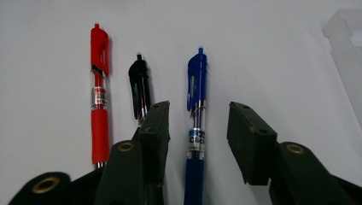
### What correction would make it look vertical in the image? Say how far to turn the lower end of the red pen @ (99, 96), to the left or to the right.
0°

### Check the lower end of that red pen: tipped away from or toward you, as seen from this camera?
Toward me

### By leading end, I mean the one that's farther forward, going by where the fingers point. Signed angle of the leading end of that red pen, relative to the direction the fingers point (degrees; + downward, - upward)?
-46

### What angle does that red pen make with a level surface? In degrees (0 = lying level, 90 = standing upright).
0°

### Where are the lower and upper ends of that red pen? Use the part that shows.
(99, 167) and (99, 24)

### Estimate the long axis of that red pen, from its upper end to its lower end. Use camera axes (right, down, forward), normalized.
[0.19, 0.88, -0.43]

